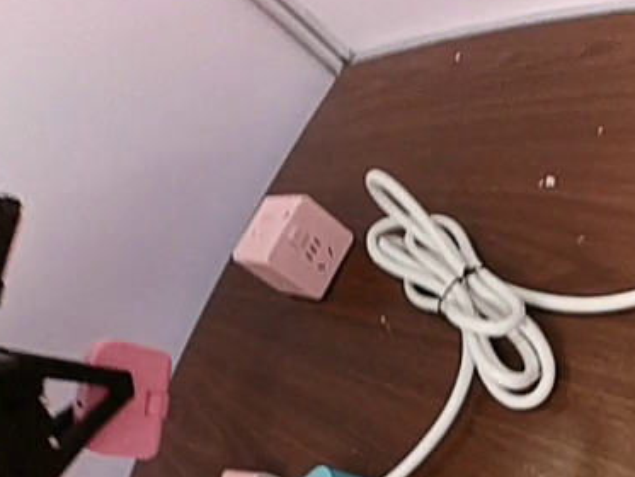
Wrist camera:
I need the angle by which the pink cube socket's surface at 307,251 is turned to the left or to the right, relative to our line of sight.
31° to the right.

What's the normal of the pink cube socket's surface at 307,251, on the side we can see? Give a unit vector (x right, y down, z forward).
x=0.53, y=0.09, z=-0.84

